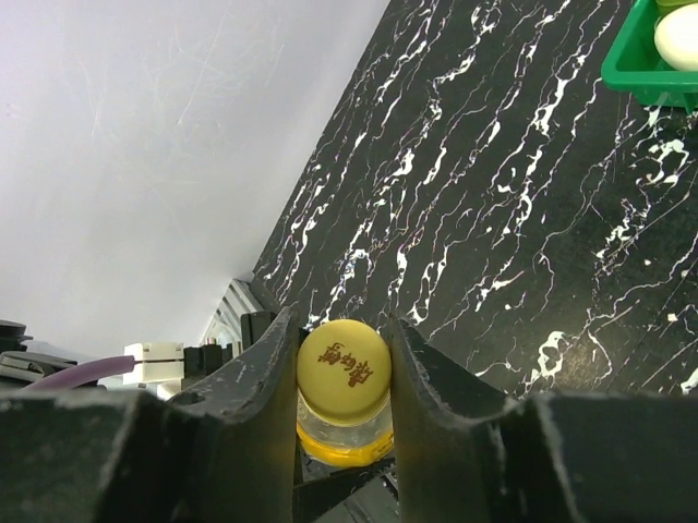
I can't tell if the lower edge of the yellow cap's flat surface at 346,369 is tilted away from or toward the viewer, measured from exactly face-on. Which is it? Toward the viewer
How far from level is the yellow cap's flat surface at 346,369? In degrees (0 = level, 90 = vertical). 46°
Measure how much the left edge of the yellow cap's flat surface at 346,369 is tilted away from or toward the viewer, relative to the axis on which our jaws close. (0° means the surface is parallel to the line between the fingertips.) 2° toward the viewer
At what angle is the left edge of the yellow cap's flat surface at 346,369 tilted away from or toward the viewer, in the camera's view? 0°
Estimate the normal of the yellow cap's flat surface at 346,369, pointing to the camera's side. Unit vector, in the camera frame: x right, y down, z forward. x=0.01, y=-0.45, z=-0.89
